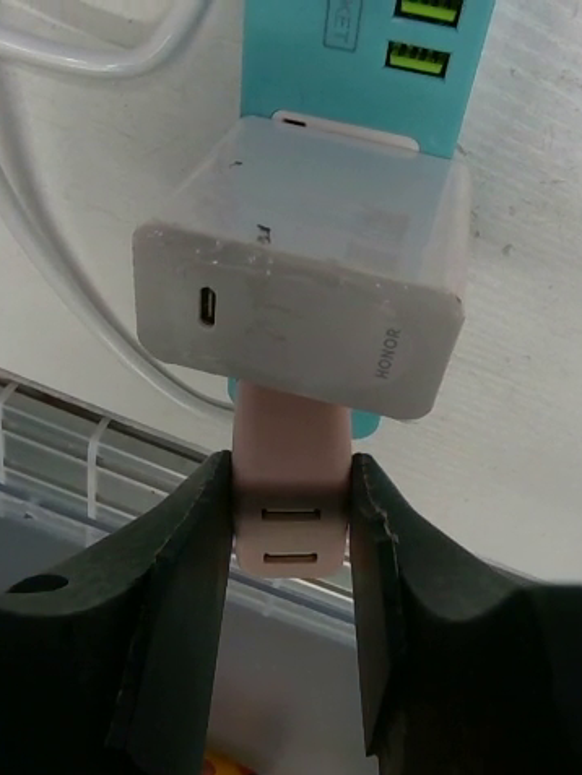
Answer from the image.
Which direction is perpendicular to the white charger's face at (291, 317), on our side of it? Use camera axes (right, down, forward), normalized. x=-0.23, y=0.61, z=-0.76
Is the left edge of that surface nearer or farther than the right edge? farther
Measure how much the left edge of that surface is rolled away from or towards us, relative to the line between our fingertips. away from us by 11°
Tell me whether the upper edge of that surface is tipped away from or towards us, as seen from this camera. towards us
